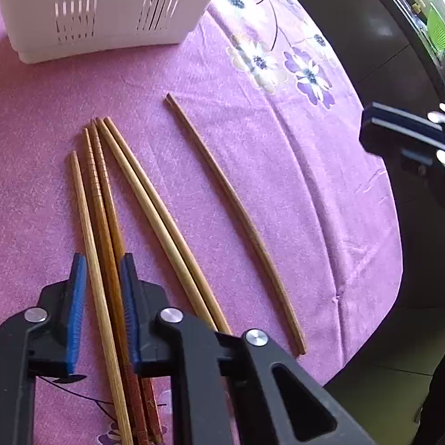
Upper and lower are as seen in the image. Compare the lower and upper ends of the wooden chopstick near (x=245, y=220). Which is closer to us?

the upper end

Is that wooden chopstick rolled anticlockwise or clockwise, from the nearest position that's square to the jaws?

anticlockwise

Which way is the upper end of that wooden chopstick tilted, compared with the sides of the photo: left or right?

left

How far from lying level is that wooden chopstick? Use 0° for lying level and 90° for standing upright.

0°

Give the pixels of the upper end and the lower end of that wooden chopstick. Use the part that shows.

(x=166, y=95) and (x=304, y=354)

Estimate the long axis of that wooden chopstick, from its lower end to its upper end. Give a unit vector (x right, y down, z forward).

x=-0.50, y=-0.85, z=-0.18

